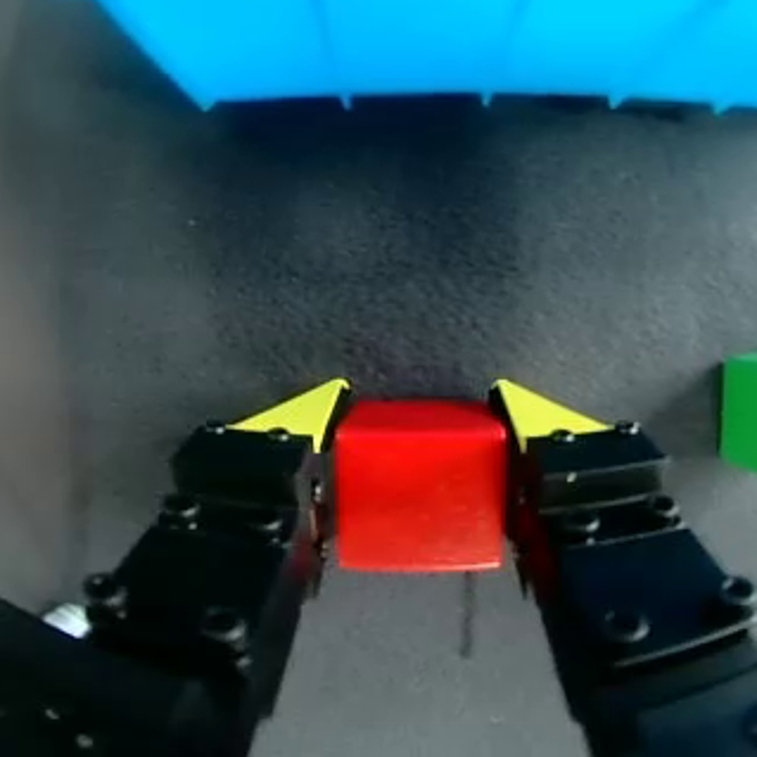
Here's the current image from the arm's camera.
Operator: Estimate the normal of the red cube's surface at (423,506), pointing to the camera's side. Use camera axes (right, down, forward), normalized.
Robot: (-0.10, 0.10, -0.99)
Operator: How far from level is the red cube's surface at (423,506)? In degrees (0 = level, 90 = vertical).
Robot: 3 degrees.
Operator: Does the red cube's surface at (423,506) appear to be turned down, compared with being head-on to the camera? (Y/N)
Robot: Y
